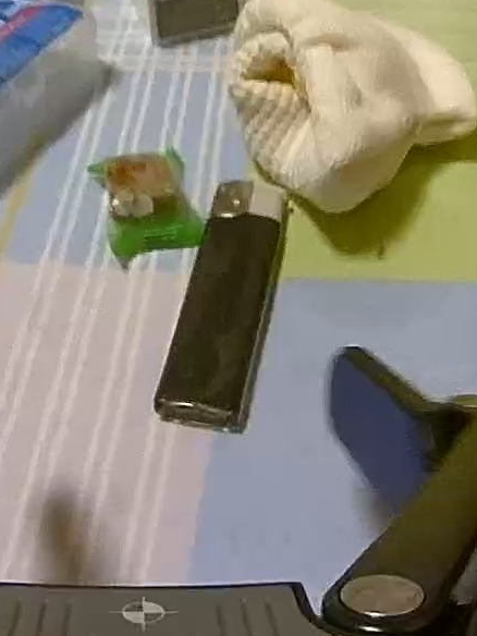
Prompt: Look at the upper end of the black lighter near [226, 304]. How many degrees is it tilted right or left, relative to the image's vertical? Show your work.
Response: Ends: upper [251, 180]; lower [200, 427]
Result: 11° right

